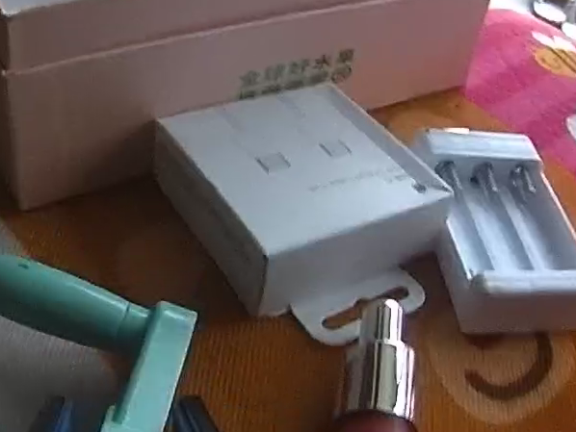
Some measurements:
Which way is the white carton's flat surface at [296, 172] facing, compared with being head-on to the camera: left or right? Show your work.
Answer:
Normal (right, down, forward): (0.17, -0.74, -0.65)
Result: right
